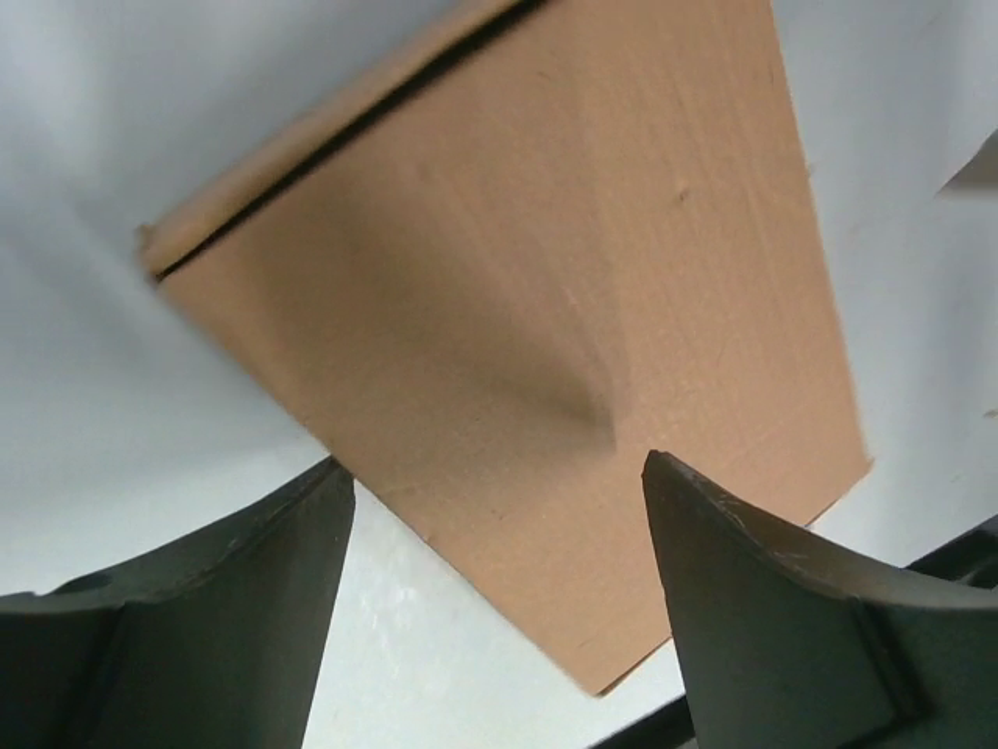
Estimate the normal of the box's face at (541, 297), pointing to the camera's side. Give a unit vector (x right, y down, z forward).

[0.42, 0.36, -0.83]

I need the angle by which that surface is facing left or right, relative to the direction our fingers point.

right by 27 degrees

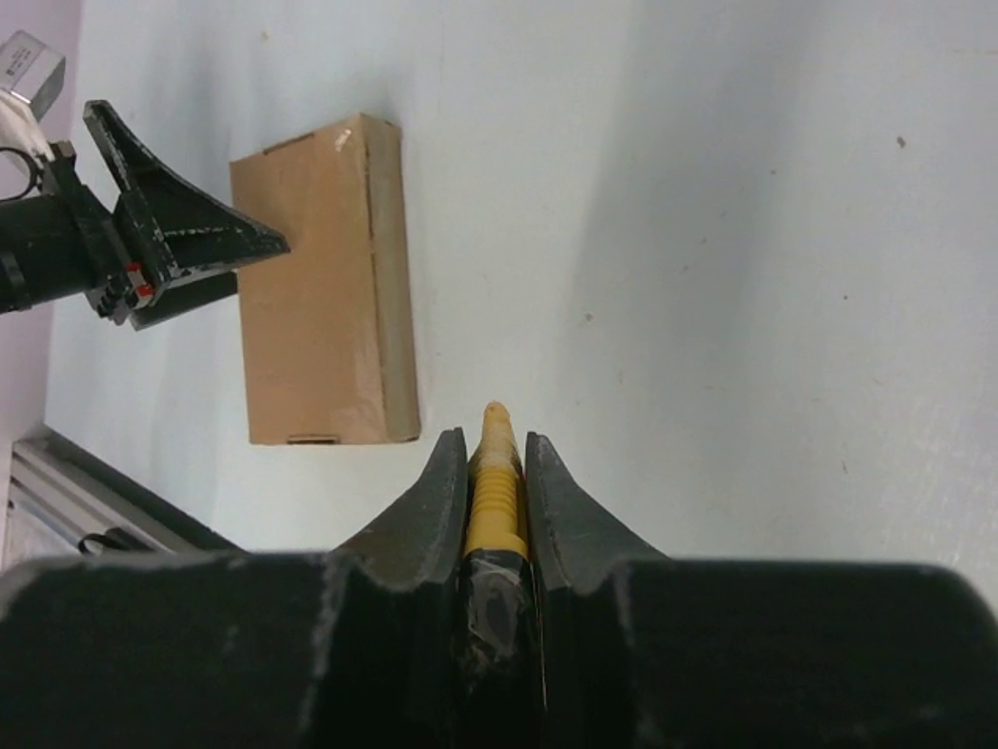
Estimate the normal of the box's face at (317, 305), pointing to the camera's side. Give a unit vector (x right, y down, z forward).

[-0.52, 0.04, -0.85]

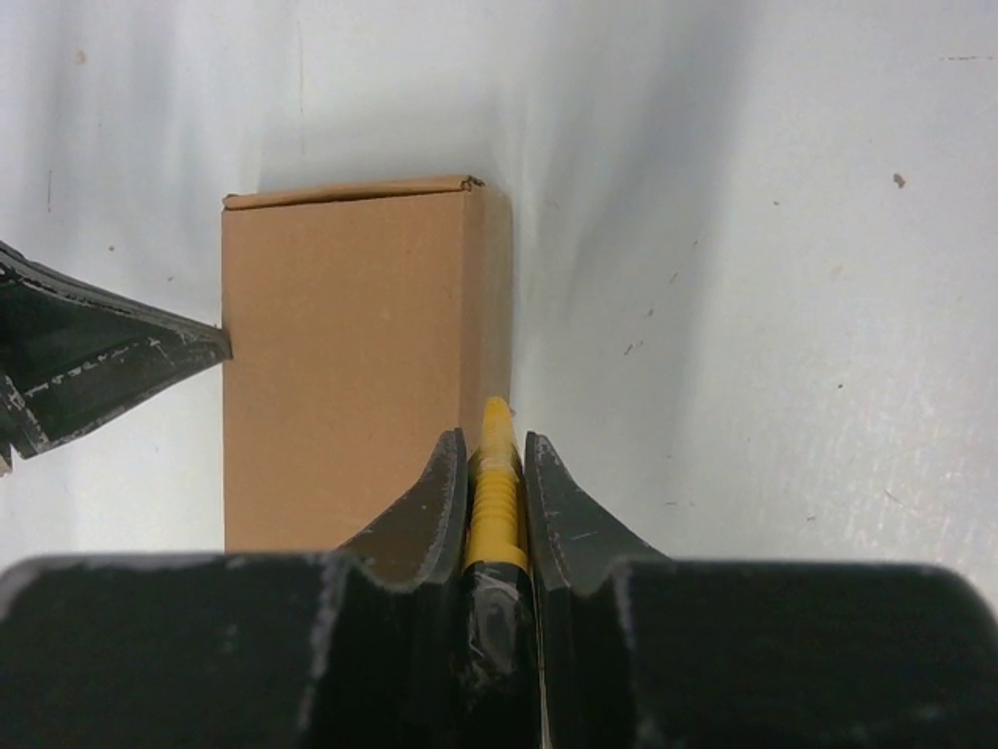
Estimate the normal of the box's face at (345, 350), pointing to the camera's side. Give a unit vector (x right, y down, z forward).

[-0.41, 0.07, -0.91]

